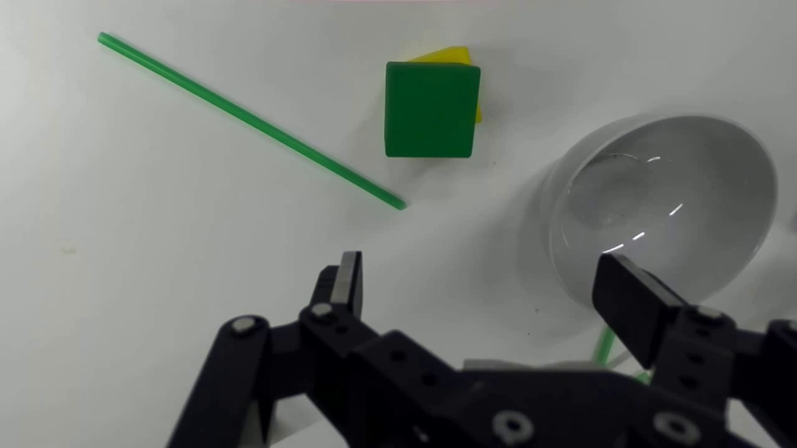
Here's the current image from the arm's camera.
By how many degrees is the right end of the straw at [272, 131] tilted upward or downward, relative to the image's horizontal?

29 degrees downward

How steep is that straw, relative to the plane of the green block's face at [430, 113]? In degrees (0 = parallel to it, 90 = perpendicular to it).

7 degrees

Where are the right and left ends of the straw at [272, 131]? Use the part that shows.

[405, 207] and [99, 33]

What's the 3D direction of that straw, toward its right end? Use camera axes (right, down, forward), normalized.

x=0.85, y=0.47, z=0.25

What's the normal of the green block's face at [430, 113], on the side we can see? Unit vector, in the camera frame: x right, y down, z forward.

x=-0.08, y=0.40, z=-0.91

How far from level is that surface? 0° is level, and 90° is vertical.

8 degrees

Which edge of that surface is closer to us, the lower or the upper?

the upper edge

